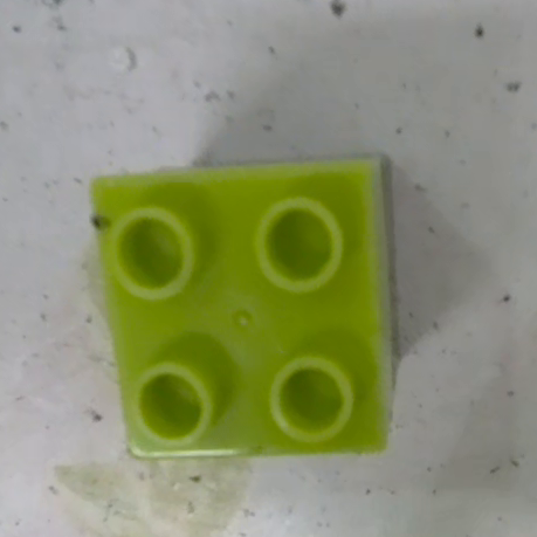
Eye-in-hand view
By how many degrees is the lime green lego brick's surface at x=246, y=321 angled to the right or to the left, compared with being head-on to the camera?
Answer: to the left by 12°
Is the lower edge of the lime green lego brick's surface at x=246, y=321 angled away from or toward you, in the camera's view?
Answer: away from me
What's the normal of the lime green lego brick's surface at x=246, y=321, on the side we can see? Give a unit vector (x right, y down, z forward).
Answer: x=-0.19, y=0.10, z=-0.98
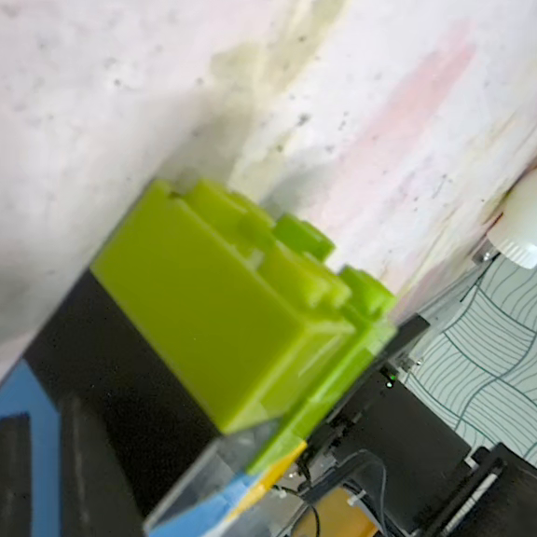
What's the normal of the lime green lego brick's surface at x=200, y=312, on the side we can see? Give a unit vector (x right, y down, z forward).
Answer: x=-0.19, y=-0.04, z=-0.98
